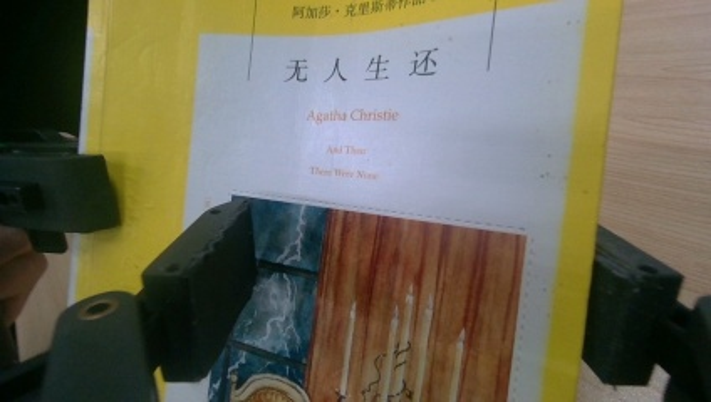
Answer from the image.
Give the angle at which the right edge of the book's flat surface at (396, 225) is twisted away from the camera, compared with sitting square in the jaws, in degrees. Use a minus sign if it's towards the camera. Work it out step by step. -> Normal (right, down, forward): [-0.35, 0.00, -0.94]
Line between the fingertips: [1.00, 0.01, 0.01]
Result: -21
